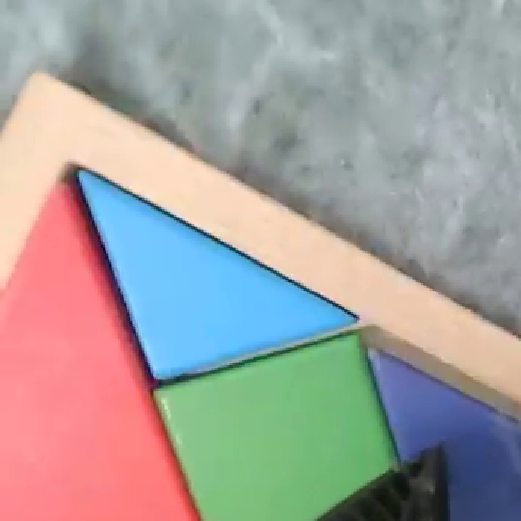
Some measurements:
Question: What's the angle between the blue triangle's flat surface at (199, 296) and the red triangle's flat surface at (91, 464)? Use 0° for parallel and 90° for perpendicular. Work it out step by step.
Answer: Normal (right, down, forward): x=-0.10, y=0.01, z=-0.99
Other normal: x=-0.13, y=0.05, z=-0.99
Result: 3 degrees

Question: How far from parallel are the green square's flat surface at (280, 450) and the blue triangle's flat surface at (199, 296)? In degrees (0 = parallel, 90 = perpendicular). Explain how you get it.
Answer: Normal (right, down, forward): x=-0.11, y=0.04, z=-0.99
Other normal: x=-0.10, y=0.01, z=-0.99
Result: 2 degrees

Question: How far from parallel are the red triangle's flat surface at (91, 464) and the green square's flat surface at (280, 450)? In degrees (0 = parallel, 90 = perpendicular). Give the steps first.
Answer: Normal (right, down, forward): x=-0.13, y=0.05, z=-0.99
Other normal: x=-0.11, y=0.04, z=-0.99
Result: 1 degree

